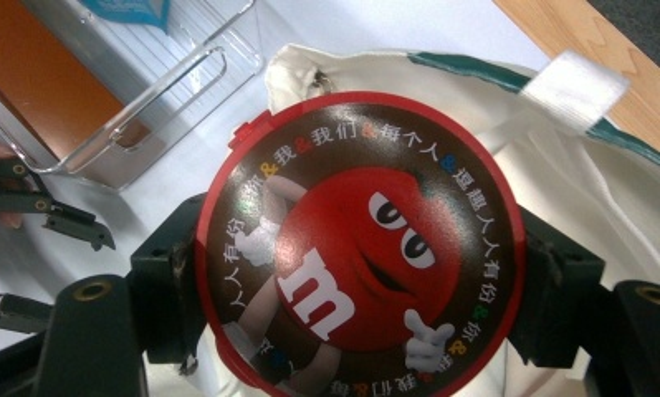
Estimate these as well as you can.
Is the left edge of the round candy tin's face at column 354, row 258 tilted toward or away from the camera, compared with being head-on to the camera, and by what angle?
Toward the camera by 6°
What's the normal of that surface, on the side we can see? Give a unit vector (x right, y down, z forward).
x=0.04, y=0.06, z=-1.00
